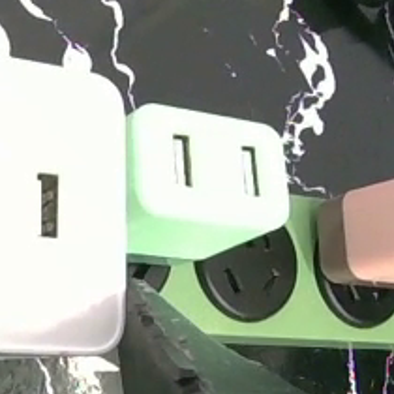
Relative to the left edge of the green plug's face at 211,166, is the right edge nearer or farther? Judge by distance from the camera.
Farther.

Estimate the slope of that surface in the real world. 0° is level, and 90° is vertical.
1 degree.

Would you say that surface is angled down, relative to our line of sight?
No.

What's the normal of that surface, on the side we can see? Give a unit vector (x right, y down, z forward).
[0.56, -0.22, -0.80]

